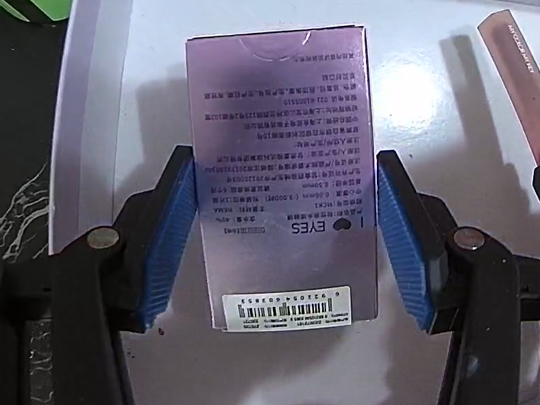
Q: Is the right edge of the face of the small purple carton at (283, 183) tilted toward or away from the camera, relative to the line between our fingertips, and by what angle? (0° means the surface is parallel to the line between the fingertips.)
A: Toward the camera by 1°.
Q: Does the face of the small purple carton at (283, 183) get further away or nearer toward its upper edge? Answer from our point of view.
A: Nearer.
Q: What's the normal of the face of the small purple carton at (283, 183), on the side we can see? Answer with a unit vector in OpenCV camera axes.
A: [-0.02, 0.27, -0.96]
